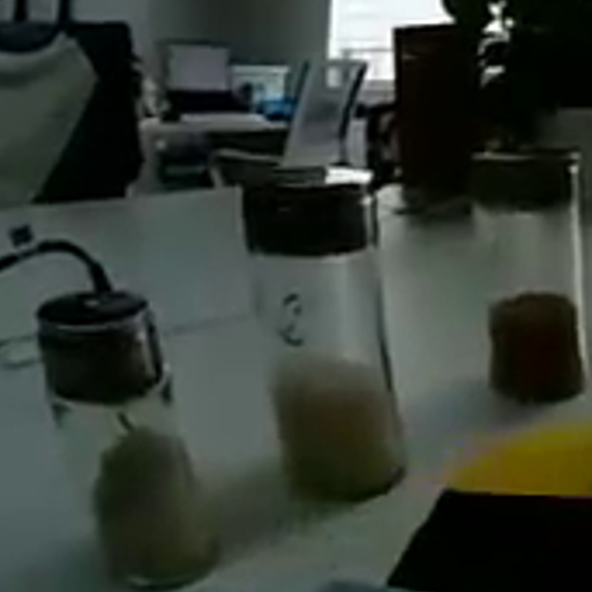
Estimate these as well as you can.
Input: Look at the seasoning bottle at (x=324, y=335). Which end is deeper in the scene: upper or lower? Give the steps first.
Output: Ends: lower (x=350, y=499); upper (x=314, y=170)
Axis, upper to lower (right, down, forward): (0.05, 0.96, 0.29)
Result: lower
